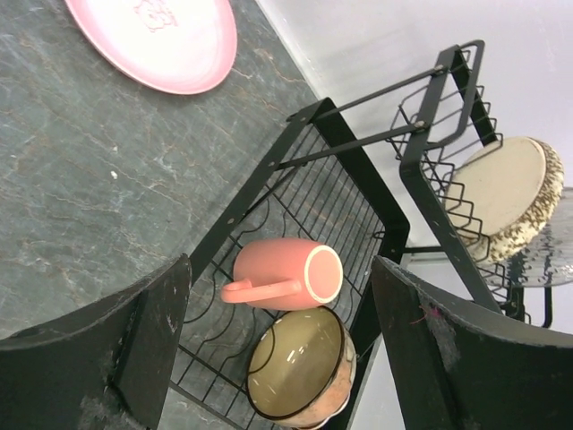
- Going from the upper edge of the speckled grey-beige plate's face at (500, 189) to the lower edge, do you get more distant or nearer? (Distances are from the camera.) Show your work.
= Normal (right, down, forward): x=-0.57, y=-0.69, z=-0.46
Result: nearer
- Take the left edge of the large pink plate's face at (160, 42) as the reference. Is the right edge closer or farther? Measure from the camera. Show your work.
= Normal (right, down, forward): x=0.67, y=-0.17, z=-0.72
Result: farther
